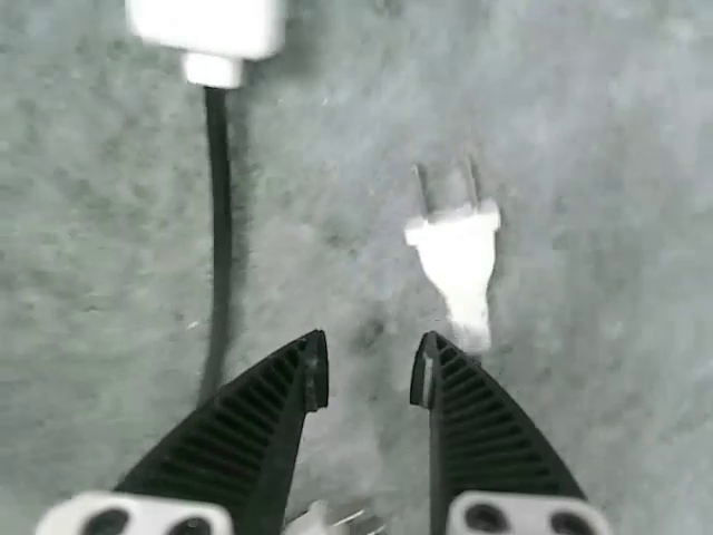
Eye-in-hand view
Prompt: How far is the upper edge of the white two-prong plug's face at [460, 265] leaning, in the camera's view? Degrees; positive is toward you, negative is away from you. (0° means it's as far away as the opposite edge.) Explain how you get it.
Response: Normal (right, down, forward): x=0.03, y=0.47, z=-0.88
Result: 29

